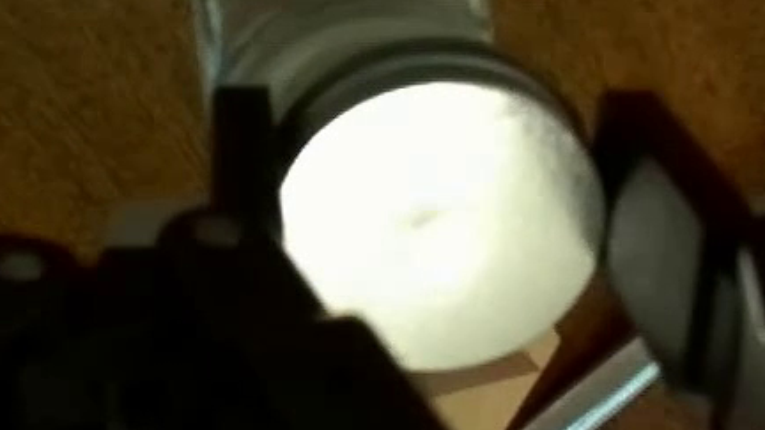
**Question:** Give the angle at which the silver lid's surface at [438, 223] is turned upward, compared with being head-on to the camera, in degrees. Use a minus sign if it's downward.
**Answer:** -26

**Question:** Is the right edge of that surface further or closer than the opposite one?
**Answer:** Further

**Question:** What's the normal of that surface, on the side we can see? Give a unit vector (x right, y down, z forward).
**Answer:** x=0.17, y=0.42, z=-0.89

